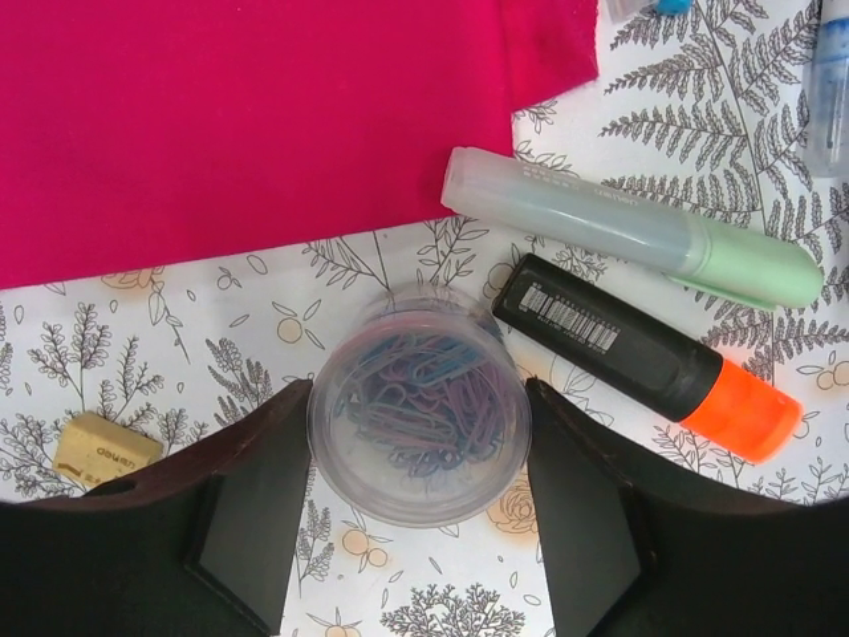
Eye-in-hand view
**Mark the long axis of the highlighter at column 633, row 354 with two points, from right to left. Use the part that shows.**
column 786, row 442 and column 505, row 281

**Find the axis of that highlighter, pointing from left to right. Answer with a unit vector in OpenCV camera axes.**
[0.87, 0.49, 0.02]

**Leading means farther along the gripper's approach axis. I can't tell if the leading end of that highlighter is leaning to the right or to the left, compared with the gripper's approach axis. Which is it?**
left

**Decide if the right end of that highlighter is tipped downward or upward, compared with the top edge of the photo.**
down

